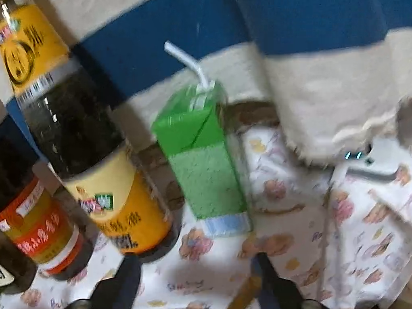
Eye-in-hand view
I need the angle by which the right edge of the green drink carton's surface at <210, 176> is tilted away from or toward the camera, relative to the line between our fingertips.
5° toward
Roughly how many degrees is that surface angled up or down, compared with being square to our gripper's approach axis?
25° down
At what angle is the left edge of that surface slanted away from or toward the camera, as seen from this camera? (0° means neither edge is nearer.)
3° away
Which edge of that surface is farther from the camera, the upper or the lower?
Lower
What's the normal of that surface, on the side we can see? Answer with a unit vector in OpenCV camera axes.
x=-0.06, y=0.51, z=-0.86
